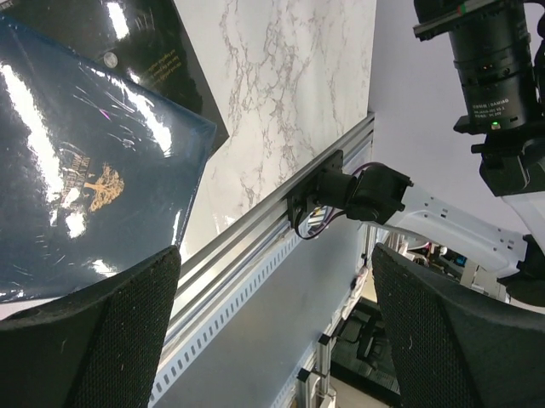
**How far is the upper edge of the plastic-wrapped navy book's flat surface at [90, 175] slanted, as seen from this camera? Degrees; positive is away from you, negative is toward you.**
-14

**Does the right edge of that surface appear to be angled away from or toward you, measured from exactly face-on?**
Away

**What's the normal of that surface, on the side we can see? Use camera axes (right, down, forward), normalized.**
[0.82, 0.26, -0.51]

